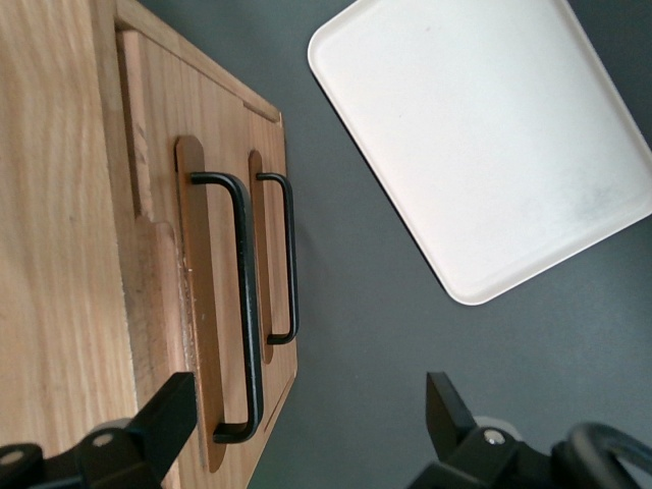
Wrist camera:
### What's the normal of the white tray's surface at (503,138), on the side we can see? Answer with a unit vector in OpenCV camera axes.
x=-0.15, y=0.15, z=-0.98

